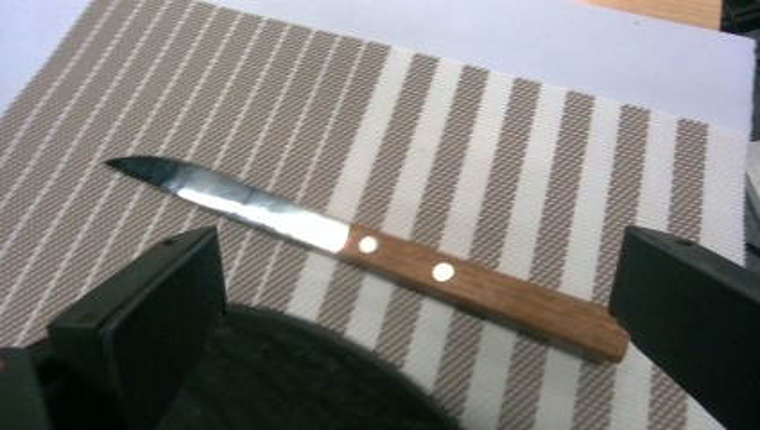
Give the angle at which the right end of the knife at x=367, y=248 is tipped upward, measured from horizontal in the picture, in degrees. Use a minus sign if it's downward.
-20
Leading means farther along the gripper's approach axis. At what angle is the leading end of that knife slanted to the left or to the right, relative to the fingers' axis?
To the left by 71°.
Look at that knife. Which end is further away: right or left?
The left end.
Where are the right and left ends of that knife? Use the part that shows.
x=627, y=342 and x=110, y=154
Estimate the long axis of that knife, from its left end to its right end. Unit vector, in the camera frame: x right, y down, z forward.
x=0.92, y=0.31, z=-0.23
